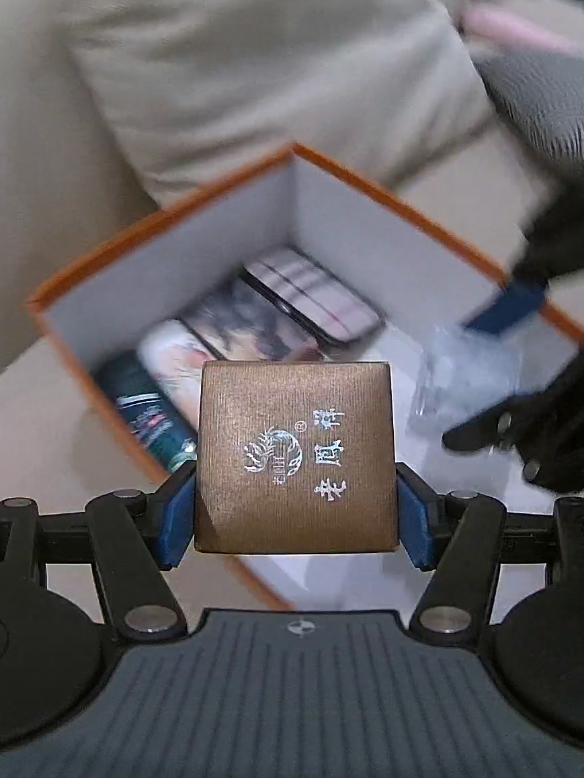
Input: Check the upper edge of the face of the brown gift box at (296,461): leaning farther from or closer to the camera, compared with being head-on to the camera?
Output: Farther from the camera.
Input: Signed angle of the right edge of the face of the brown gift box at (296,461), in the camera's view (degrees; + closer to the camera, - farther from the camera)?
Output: 2
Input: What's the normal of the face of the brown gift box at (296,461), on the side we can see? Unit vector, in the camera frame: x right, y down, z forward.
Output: x=-0.04, y=-0.30, z=-0.95
